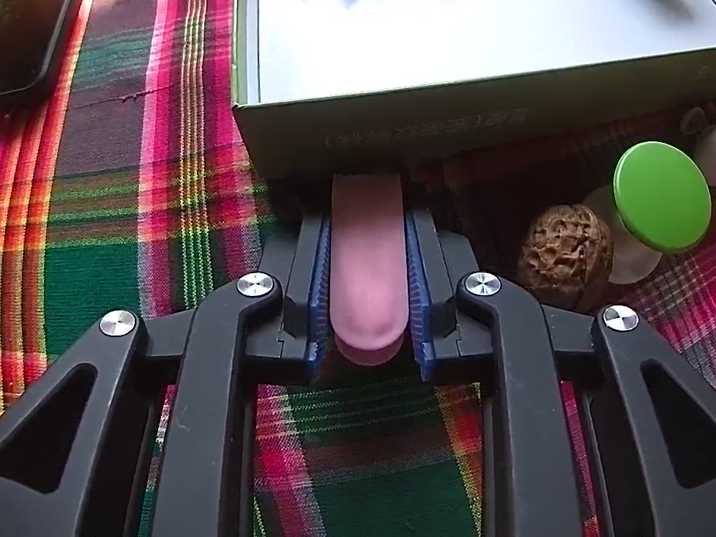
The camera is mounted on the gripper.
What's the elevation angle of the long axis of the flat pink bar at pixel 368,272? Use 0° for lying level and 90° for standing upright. 7 degrees.
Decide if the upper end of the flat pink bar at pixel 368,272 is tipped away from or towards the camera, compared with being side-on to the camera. Away.
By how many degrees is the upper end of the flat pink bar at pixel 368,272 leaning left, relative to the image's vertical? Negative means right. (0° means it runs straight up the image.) 1
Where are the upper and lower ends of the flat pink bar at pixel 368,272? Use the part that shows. 366,175 and 370,368
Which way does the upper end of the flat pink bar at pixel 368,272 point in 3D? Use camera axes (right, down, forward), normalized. x=-0.01, y=-0.93, z=0.38
